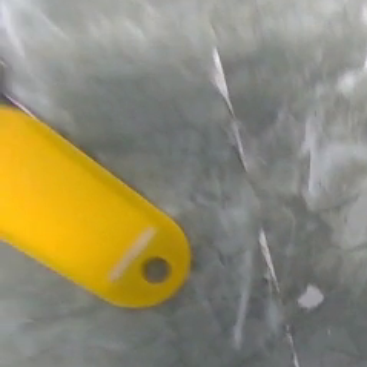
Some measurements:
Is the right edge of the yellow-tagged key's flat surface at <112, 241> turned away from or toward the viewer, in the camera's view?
Away
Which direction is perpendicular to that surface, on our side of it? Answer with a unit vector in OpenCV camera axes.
[0.37, 0.07, -0.93]
